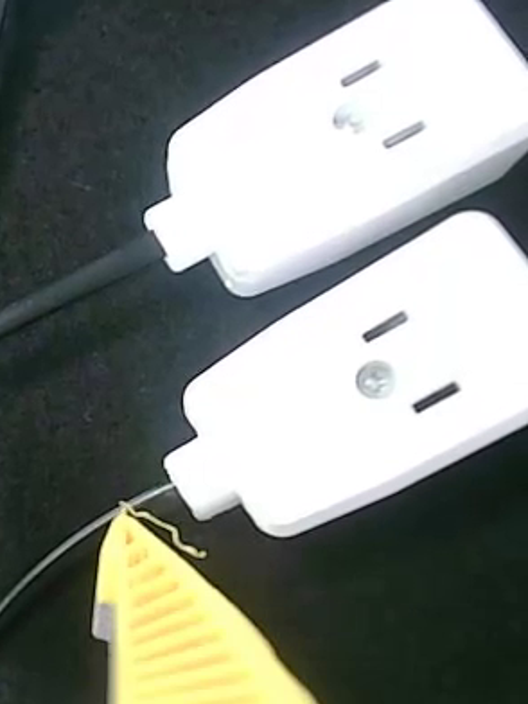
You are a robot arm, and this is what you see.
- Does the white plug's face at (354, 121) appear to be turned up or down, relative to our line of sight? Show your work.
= Normal (right, down, forward): (0.09, -0.19, -0.98)
Result: up
